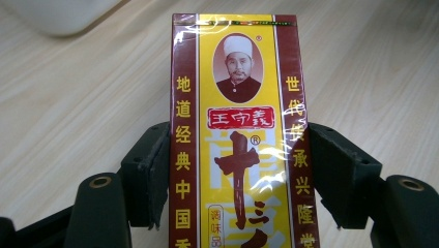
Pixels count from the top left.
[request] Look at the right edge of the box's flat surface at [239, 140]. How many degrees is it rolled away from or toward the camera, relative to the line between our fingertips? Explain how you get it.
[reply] Normal (right, down, forward): [0.05, -0.22, -0.97]
Line between the fingertips: [1.00, 0.00, 0.00]
Result: Away from the camera by 3°.
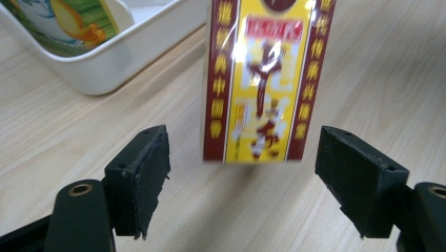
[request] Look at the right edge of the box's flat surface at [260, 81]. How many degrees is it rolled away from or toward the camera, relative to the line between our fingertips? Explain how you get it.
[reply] Normal (right, down, forward): [0.09, 0.27, -0.96]
Line between the fingertips: [1.00, 0.00, 0.00]
Result: Away from the camera by 5°.
